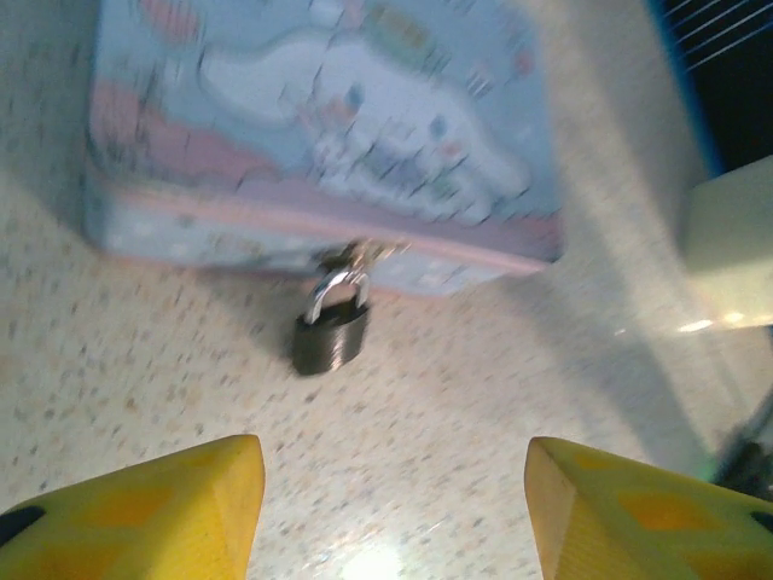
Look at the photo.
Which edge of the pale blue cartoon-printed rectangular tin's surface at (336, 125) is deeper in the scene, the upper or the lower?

upper

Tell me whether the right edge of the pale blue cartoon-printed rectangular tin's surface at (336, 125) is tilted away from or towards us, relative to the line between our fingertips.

away

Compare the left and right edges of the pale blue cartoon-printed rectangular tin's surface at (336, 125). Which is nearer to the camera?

left

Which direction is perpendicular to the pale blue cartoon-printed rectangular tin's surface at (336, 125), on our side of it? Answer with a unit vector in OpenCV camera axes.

x=0.55, y=-0.21, z=-0.81

